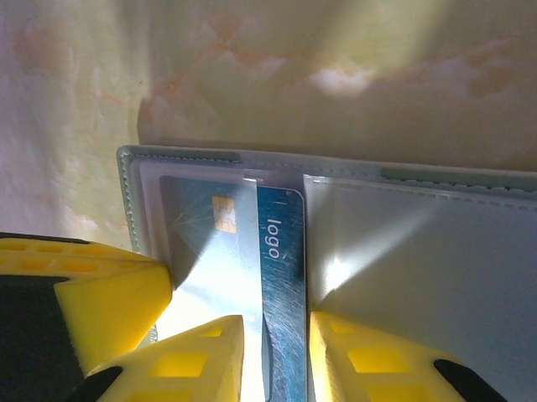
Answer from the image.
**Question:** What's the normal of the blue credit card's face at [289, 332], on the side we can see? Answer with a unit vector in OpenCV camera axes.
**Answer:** [-0.56, 0.29, -0.78]

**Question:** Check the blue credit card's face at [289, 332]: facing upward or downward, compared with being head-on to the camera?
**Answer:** downward

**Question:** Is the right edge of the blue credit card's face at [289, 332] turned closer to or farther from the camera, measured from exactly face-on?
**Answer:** closer to the camera

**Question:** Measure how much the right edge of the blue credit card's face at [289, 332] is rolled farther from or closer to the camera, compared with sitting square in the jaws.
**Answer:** closer to the camera by 33°

